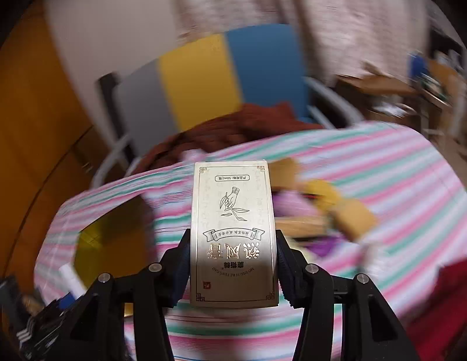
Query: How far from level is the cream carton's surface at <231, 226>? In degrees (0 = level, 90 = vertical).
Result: 24 degrees.
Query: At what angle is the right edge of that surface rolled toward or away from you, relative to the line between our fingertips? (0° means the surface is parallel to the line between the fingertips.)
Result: Toward by 3 degrees.
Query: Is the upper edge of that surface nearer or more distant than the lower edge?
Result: More distant.
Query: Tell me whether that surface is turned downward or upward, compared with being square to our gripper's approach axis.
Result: Up.
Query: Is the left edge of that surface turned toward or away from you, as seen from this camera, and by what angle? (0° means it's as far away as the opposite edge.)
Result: Away by 4 degrees.
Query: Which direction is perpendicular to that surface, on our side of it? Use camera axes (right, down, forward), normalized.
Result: (-0.05, -0.42, -0.90)
